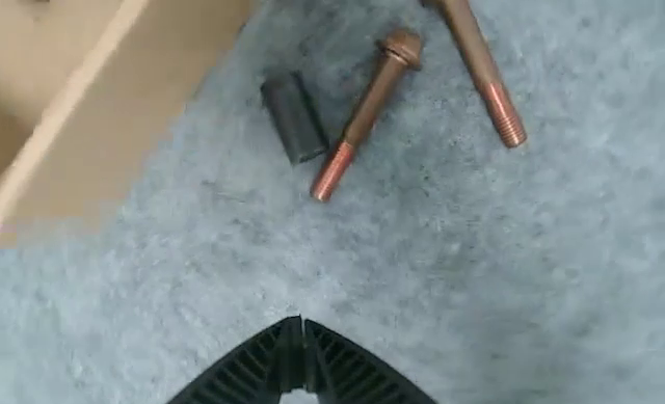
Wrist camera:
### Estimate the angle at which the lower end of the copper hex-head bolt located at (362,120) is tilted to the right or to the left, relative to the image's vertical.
To the left by 30°

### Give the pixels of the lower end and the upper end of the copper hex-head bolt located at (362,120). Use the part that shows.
(316,198) and (413,32)

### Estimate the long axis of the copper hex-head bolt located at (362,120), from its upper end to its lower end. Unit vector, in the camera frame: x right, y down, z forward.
x=-0.51, y=0.84, z=0.18

